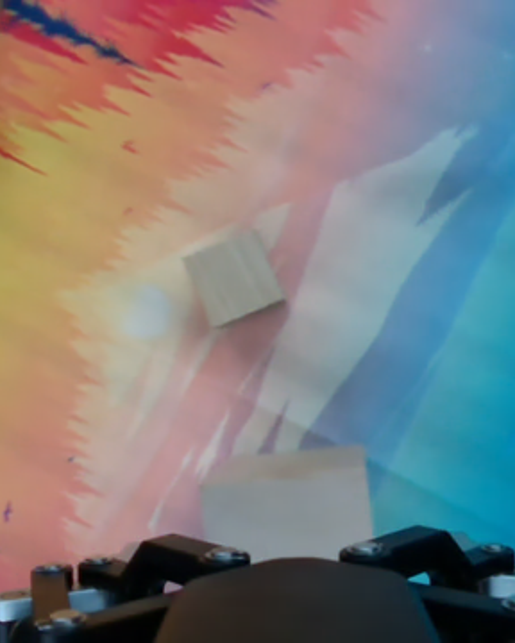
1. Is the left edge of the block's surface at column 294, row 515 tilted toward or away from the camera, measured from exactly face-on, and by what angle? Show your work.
Normal (right, down, forward): x=-0.13, y=-0.08, z=-0.99
Result: 5° away from the camera
